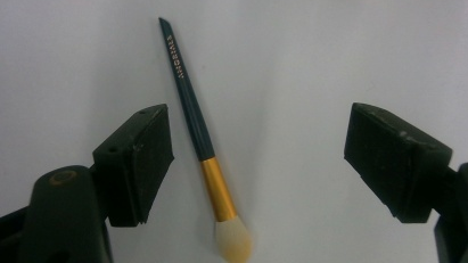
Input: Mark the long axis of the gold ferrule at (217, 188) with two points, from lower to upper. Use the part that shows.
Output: (226, 219) and (208, 159)
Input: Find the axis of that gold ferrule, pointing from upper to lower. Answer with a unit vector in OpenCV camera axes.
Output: (0.29, 0.96, 0.05)
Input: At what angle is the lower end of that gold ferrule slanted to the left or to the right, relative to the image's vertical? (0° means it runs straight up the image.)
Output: 17 degrees to the right
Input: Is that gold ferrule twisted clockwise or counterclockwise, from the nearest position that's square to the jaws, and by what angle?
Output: 17 degrees counterclockwise
